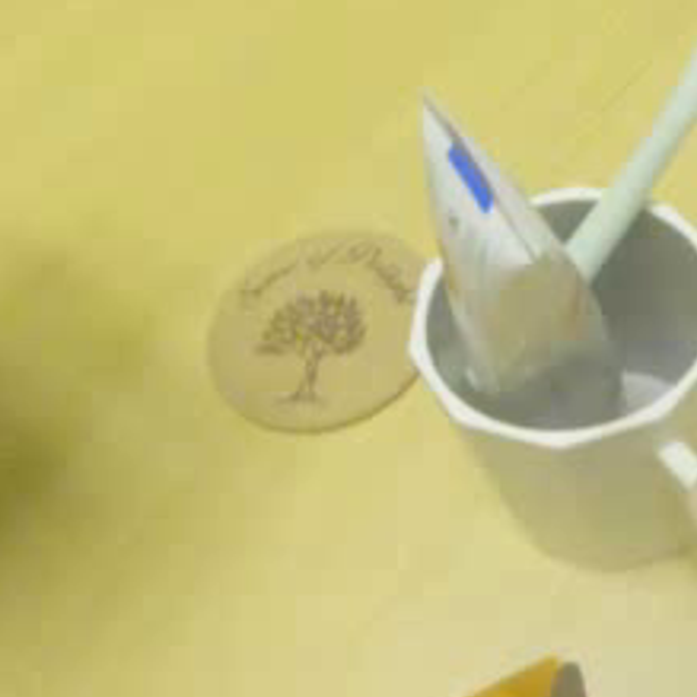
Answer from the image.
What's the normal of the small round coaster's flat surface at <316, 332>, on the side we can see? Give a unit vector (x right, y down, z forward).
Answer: (-0.34, -0.51, -0.79)
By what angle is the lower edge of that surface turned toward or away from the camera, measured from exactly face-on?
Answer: 34° toward
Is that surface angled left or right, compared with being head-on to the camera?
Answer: Left
